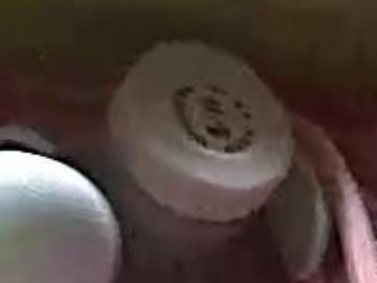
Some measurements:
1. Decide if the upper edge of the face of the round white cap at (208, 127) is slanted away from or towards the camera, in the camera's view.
Away.
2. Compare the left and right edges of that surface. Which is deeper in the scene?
Right.
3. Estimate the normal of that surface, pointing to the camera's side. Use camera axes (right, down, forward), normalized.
(0.42, -0.59, -0.69)
